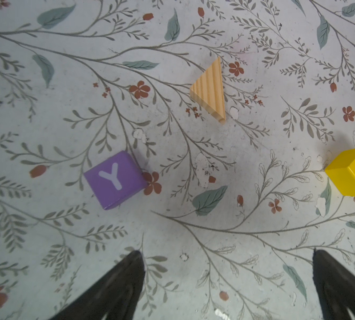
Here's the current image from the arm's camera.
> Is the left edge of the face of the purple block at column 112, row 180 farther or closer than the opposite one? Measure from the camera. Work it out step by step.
Normal (right, down, forward): [-0.09, -0.15, -0.98]
Result: Farther.
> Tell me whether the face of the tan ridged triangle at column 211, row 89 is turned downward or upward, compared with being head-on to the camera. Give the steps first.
Normal (right, down, forward): [-0.10, -0.15, -0.98]
Result: Up.
